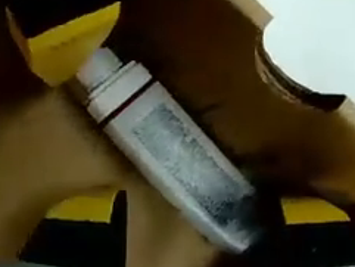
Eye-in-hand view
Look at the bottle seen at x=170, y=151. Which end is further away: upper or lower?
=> the lower end
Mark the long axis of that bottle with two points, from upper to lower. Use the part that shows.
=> x=91, y=55 and x=254, y=242
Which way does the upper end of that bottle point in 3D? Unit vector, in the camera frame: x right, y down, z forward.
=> x=-0.64, y=-0.76, z=-0.14
